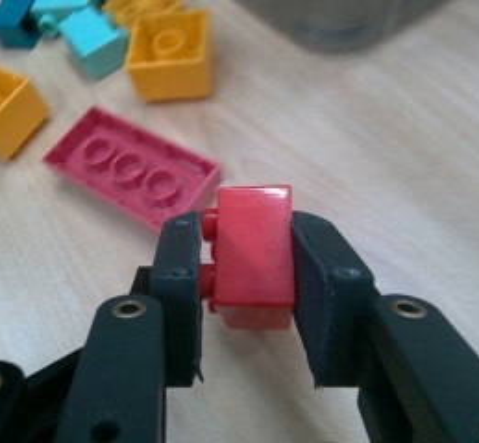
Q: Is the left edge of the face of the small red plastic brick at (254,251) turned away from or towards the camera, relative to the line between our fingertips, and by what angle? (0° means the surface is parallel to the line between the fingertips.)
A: Away by 4°.
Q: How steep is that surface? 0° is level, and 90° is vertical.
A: 9°.
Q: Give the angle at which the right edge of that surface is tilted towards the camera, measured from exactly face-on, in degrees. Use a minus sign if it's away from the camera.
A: -2
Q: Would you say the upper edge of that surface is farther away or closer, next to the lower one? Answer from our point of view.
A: Farther away.
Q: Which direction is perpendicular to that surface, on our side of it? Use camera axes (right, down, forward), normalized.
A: (-0.01, -0.35, -0.94)
